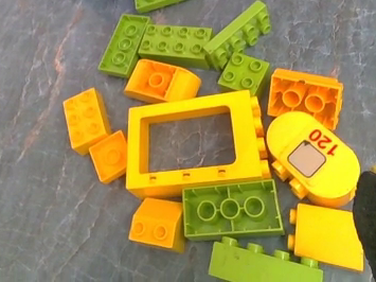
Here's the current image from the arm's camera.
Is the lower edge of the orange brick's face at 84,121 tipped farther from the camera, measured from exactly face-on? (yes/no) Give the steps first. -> Normal (right, down, forward): x=-0.23, y=-0.33, z=-0.92
Result: No
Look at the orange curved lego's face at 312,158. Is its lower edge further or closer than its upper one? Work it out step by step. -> Normal (right, down, forward): x=-0.26, y=-0.31, z=-0.91
Result: Closer
